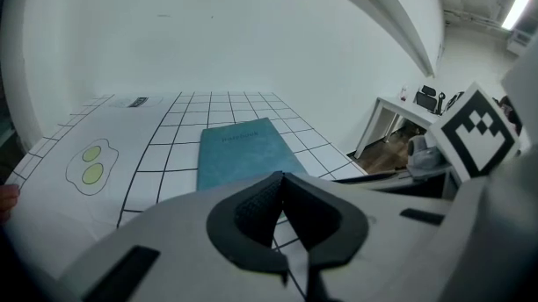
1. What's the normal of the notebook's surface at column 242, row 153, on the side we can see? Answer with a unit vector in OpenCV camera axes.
[-0.04, -0.70, -0.71]
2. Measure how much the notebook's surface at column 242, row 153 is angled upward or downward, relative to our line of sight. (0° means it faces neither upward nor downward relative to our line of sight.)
45° up
